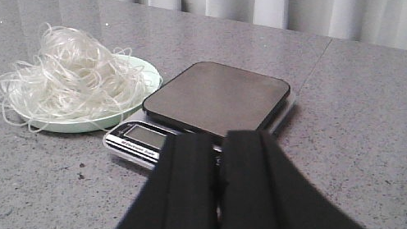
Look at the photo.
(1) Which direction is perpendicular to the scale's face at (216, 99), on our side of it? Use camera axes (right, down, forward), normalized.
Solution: [-0.01, -0.83, -0.56]
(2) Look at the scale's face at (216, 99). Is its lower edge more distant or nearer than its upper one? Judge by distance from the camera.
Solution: nearer
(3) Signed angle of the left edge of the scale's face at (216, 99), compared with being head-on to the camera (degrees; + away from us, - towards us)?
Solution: 0
